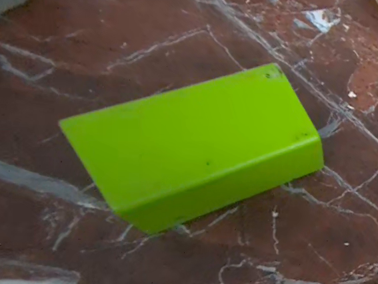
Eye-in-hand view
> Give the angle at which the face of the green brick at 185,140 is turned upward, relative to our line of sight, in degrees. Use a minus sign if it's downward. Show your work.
Normal (right, down, forward): x=-0.20, y=-0.35, z=-0.91
Result: 21
